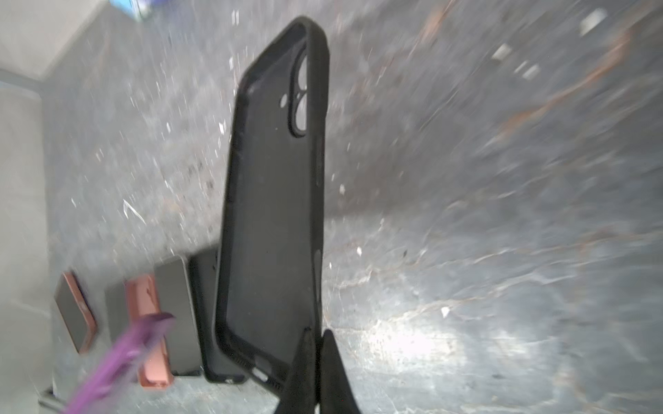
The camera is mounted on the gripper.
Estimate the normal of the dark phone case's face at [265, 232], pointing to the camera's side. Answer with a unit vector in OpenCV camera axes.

x=-0.61, y=-0.10, z=-0.78

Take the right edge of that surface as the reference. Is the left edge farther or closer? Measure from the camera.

Farther.

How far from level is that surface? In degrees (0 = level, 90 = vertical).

16°.

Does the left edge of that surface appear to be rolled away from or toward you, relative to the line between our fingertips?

Away.

